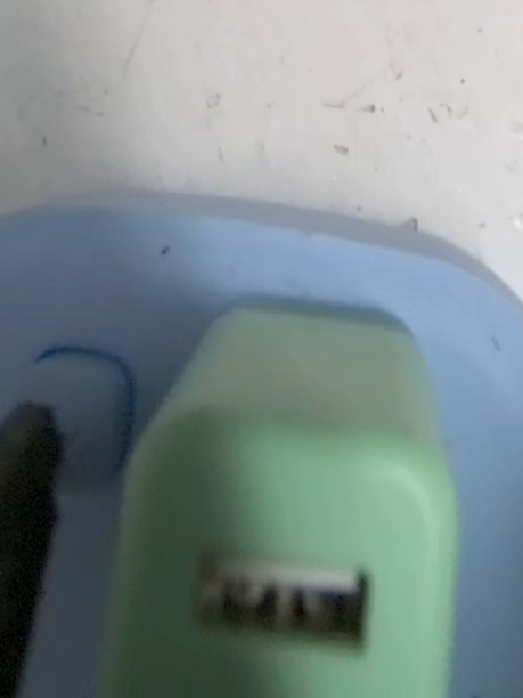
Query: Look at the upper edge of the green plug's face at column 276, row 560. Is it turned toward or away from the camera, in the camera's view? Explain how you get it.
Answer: Normal (right, down, forward): (-0.15, 0.25, -0.96)
Result: Toward.
